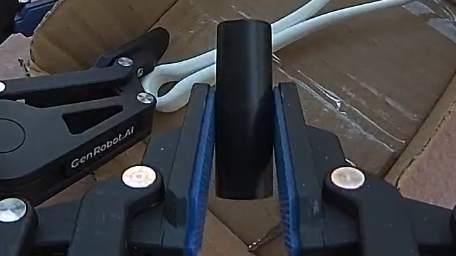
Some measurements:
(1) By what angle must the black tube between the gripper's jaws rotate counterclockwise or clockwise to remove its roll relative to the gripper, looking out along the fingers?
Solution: Turn it CCW by 3°.
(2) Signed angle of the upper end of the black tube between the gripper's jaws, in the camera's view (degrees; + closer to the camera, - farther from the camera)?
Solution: 1
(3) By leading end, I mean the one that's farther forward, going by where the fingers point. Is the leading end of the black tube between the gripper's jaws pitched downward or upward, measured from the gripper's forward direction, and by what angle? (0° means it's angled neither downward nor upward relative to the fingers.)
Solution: Up by 60°.
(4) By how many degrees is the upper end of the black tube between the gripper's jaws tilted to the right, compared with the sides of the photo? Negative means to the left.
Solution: 2
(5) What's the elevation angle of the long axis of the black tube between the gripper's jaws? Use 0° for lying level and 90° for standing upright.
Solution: 16°.
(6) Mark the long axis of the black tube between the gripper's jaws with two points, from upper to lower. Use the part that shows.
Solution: 248,20 and 241,199
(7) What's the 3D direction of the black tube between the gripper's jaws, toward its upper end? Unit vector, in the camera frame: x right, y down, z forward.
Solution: x=0.05, y=-1.00, z=-0.06
